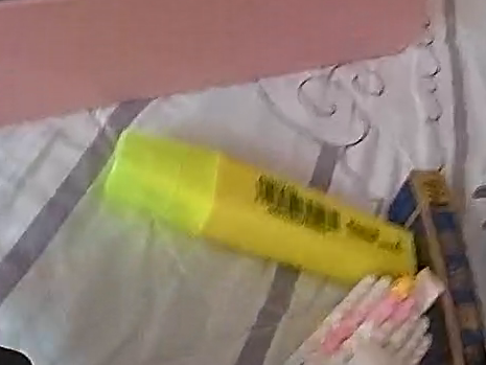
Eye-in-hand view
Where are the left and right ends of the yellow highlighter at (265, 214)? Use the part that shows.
(111, 158) and (414, 273)

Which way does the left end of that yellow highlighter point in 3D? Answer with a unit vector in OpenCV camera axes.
(-0.91, -0.33, -0.25)

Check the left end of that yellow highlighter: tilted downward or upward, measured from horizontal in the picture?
up

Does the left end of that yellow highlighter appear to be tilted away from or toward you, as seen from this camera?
toward

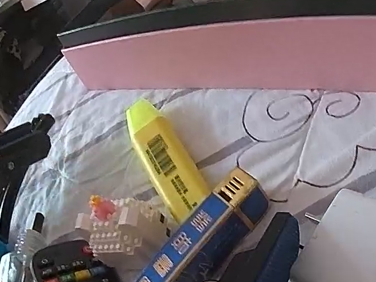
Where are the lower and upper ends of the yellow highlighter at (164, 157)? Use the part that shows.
(196, 212) and (137, 101)

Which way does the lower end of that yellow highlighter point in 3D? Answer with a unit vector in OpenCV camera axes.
(0.39, 0.58, -0.72)

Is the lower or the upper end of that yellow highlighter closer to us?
lower

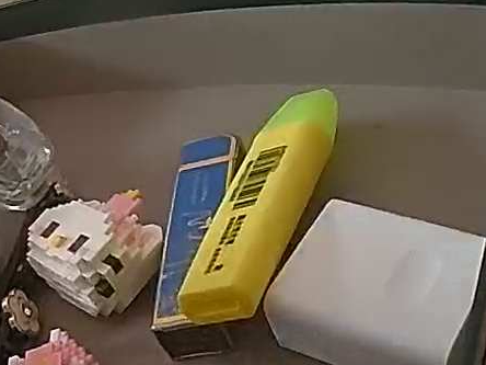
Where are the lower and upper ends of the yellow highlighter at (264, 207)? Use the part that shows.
(207, 329) and (325, 89)

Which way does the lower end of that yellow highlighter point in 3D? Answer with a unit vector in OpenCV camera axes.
(-0.33, 0.60, -0.72)

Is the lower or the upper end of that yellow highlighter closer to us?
lower

